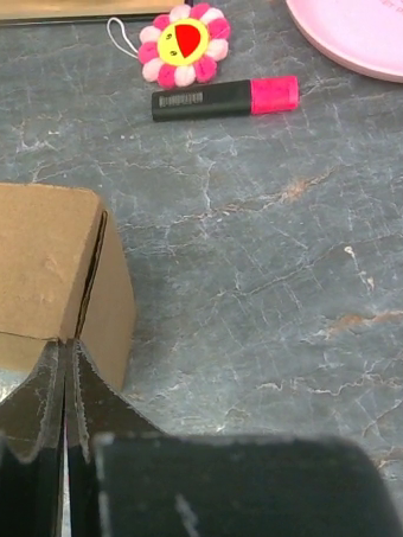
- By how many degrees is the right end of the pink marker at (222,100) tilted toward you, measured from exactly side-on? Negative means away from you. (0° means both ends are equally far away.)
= -4
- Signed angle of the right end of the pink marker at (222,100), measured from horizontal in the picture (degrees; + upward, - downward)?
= 6
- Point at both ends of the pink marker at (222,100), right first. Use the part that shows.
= (299,92) and (151,107)
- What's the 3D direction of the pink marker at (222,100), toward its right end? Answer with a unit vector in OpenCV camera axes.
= (1.00, -0.02, 0.02)
